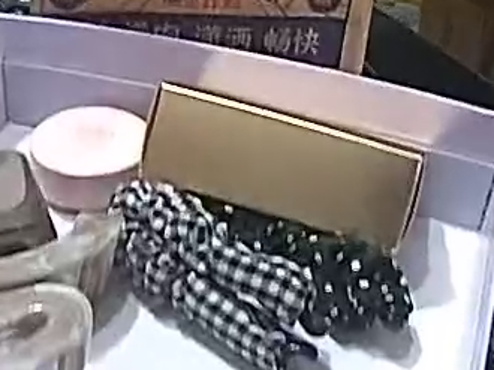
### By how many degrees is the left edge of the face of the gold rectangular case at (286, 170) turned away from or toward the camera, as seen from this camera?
9° away from the camera

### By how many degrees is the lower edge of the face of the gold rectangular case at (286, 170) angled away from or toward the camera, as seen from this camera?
4° away from the camera

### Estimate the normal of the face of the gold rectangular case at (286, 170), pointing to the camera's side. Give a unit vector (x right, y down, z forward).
(-0.21, 0.09, -0.97)

